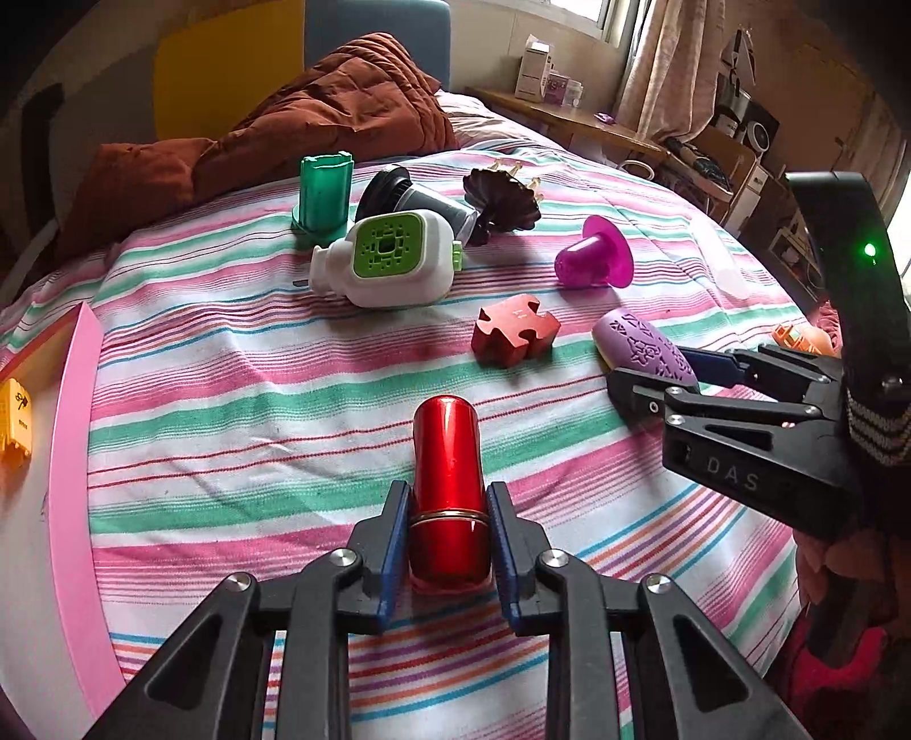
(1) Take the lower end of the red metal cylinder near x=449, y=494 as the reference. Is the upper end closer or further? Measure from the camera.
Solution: Further
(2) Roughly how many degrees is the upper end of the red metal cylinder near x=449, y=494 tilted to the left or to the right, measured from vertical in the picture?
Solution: 1 degree to the left
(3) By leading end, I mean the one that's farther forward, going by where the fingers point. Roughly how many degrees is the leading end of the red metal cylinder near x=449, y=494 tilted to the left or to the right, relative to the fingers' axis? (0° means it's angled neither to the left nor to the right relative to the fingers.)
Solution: 0 degrees
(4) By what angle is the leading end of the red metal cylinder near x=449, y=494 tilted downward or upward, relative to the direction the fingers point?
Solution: 36 degrees upward
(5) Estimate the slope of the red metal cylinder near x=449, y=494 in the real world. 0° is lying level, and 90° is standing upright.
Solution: 3 degrees
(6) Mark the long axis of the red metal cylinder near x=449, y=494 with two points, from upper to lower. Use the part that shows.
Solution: x=448, y=394 and x=450, y=594
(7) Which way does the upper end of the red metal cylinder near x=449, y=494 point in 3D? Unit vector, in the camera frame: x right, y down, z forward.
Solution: [-0.02, -0.73, 0.68]
